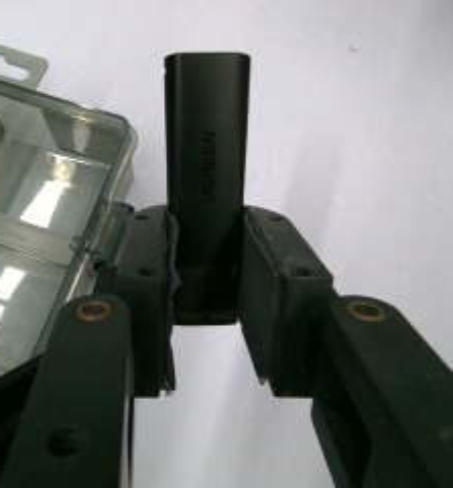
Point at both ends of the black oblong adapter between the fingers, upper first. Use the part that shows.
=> (204, 52) and (211, 324)
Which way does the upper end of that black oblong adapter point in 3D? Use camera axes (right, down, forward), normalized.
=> x=-0.01, y=-0.94, z=-0.35
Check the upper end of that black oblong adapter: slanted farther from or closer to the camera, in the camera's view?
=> Closer.
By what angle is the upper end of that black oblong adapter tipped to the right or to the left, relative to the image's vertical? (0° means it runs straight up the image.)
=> 2° left.
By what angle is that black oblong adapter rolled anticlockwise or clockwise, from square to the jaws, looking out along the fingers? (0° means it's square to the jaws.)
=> 3° anticlockwise.
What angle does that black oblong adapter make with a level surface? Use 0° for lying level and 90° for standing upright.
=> 39°.
